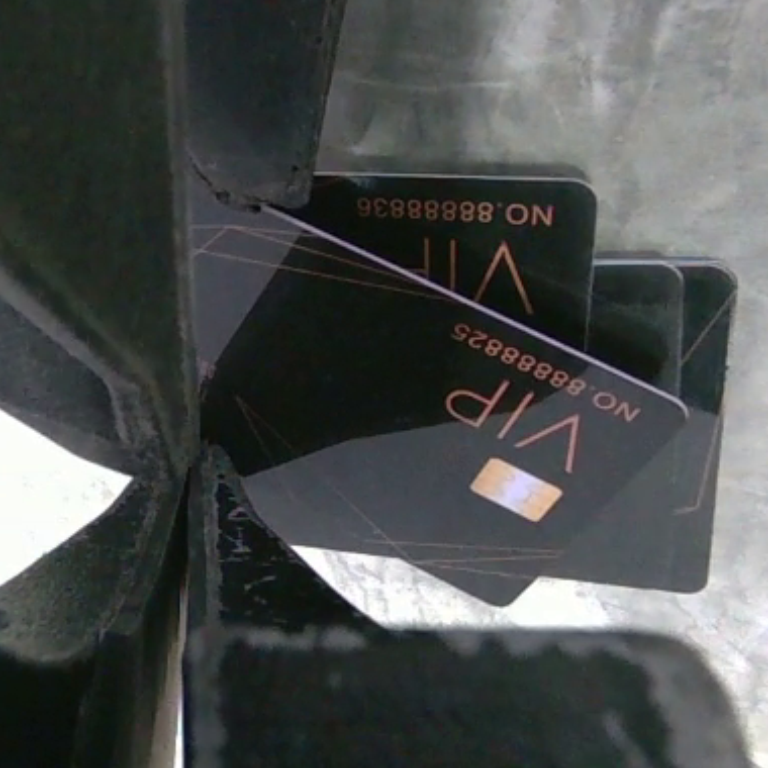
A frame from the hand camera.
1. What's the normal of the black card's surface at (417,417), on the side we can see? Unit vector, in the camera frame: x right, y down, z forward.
(-0.25, 0.53, -0.81)
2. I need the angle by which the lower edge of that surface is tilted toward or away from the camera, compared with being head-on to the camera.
35° away.
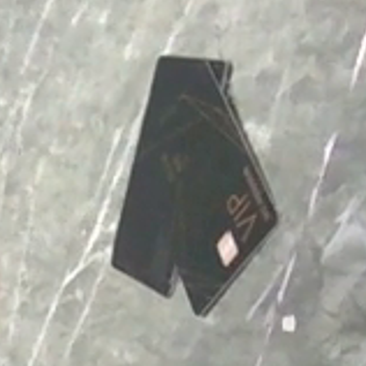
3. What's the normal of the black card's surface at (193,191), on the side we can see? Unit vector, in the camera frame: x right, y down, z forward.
(-0.83, -0.17, -0.54)
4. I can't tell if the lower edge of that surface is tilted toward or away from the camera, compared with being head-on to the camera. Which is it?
Toward.
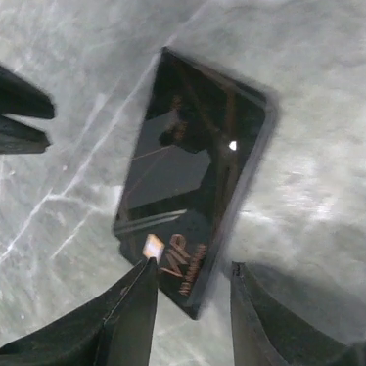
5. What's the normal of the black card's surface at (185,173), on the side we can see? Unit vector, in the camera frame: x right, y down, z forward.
(-0.70, 0.12, -0.70)
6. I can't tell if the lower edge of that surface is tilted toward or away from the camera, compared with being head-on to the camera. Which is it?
Away.
